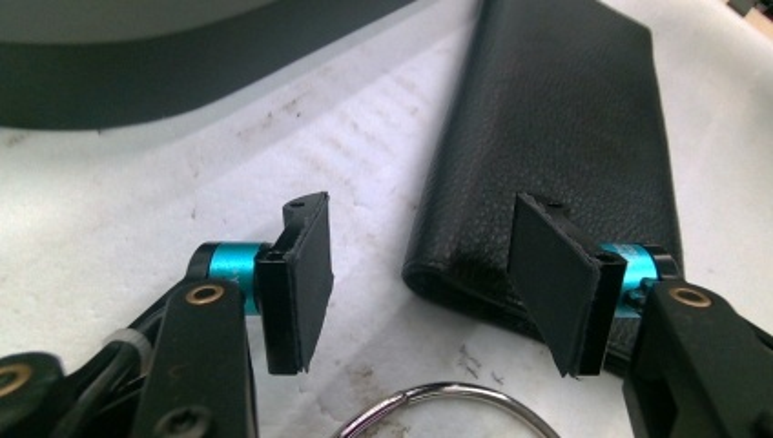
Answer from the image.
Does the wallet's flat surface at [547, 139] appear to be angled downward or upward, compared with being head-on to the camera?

upward

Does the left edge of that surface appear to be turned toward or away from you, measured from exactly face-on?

toward me

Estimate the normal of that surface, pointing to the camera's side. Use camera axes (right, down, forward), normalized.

[0.30, -0.43, -0.85]

